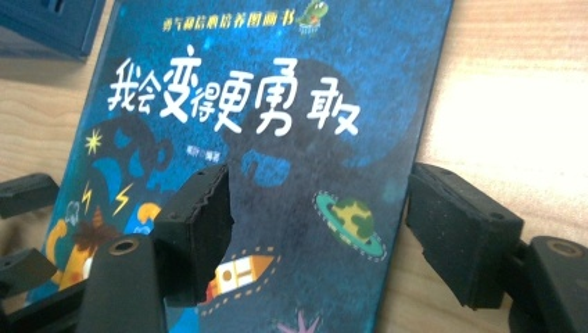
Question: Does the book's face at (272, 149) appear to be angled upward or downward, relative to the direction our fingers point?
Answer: up

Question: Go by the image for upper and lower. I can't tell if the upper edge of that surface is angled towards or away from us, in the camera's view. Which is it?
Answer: away

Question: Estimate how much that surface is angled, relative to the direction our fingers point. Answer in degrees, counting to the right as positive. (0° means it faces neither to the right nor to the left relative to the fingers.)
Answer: -32

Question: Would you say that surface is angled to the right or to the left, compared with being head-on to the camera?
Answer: left

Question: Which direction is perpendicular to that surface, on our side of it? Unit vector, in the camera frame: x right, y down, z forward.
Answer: (-0.47, -0.17, -0.87)

